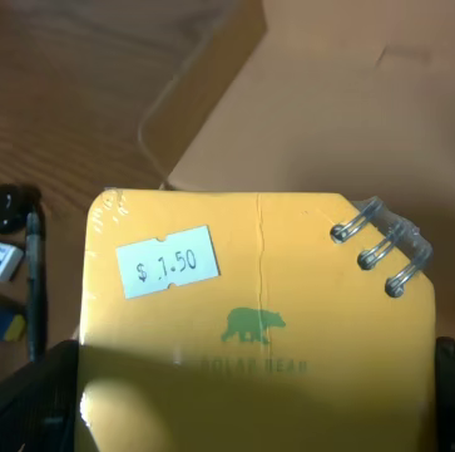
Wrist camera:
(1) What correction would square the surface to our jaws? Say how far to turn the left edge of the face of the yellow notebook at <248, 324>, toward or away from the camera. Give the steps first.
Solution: Normal (right, down, forward): (-0.05, -0.23, -0.97)
Line between the fingertips: (1.00, 0.01, -0.06)
Result: 0°.
